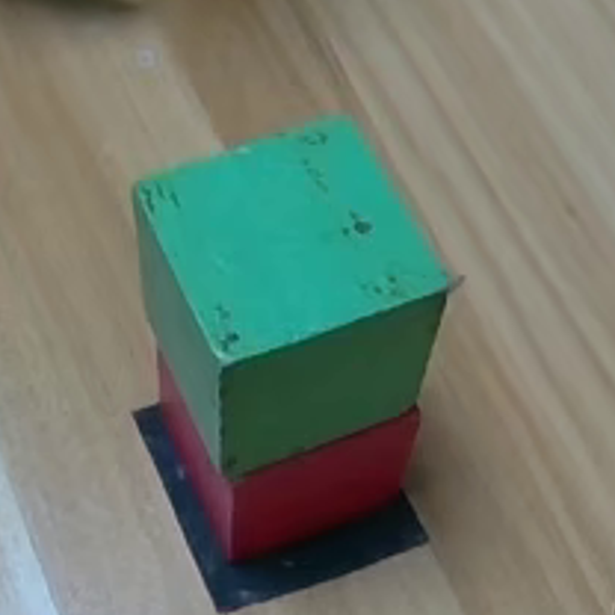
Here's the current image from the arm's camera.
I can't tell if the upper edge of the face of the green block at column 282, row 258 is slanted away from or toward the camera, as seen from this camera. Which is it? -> Away from the camera.
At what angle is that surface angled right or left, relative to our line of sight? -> Right by 4 degrees.
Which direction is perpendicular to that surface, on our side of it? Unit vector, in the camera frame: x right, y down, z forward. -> x=0.07, y=-0.59, z=-0.81
